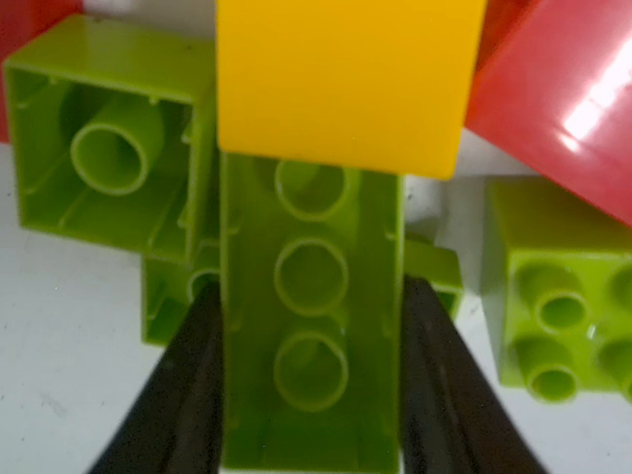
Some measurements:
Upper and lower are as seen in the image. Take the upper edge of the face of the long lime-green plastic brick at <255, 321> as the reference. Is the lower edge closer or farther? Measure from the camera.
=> farther
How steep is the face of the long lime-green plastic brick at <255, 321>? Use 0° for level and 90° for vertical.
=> 17°
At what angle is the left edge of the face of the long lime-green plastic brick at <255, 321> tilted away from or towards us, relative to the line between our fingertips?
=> away from us by 2°
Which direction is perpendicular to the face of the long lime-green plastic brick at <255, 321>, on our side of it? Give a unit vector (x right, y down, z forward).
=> [-0.02, 0.46, -0.89]
